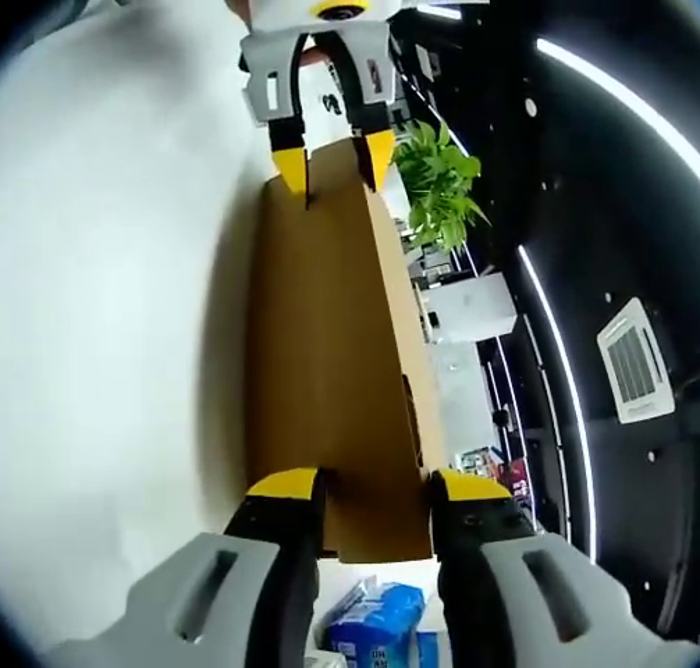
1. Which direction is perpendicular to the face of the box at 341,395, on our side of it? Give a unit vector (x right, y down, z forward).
(-0.45, -0.34, -0.82)
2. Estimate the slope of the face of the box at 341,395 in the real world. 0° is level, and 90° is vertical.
86 deg.
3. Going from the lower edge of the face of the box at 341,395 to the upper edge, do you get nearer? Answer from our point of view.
Nope.
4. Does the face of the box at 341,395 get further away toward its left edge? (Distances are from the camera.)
Yep.
